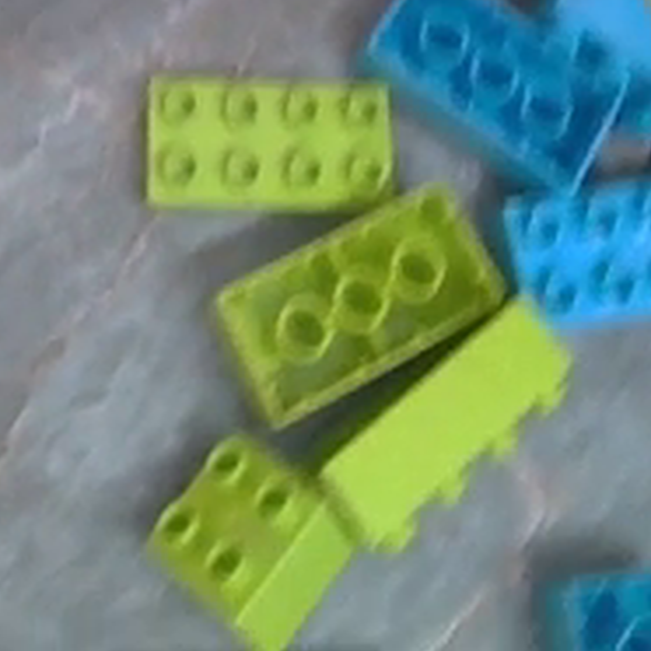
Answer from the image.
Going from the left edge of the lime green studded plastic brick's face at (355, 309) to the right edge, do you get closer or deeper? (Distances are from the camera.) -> Deeper.
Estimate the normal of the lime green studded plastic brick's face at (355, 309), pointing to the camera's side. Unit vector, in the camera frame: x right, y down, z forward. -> [0.25, -0.18, -0.95]
